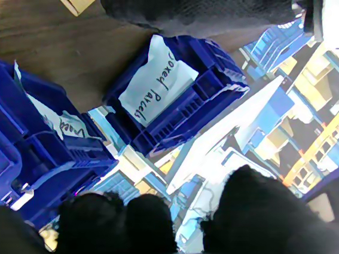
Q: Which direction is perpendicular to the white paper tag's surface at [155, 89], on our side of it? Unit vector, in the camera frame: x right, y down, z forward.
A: [-0.31, 0.26, -0.92]
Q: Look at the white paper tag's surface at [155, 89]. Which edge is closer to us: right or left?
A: the right edge
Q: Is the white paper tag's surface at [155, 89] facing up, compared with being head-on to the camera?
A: nope
